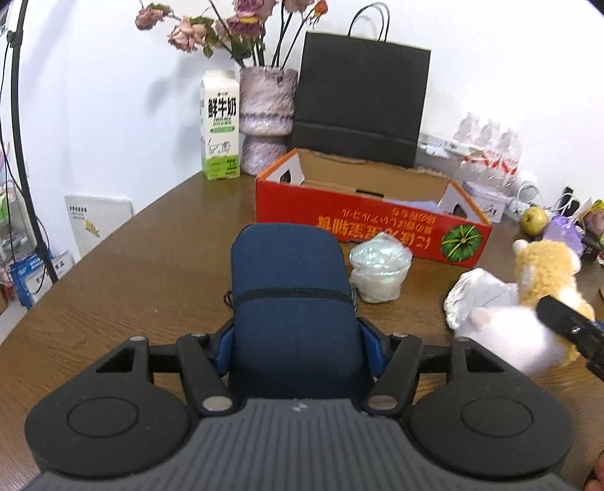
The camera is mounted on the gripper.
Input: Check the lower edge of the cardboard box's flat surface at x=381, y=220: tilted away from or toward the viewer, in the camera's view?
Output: away from the viewer
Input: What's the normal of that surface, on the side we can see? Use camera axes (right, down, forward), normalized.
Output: (-0.22, 0.52, -0.83)
